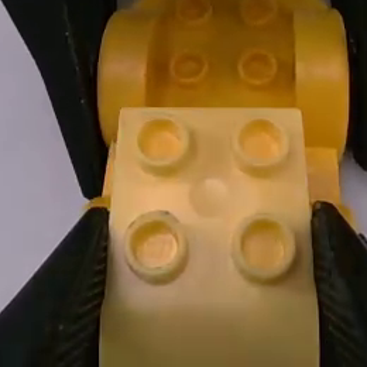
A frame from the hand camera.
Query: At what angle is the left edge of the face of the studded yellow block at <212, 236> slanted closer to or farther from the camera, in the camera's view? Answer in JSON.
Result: {"direction": "farther", "degrees": 2}
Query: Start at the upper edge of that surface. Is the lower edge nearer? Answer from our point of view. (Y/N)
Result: Y
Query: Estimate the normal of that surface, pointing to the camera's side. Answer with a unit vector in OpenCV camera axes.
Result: x=-0.09, y=-0.33, z=-0.94
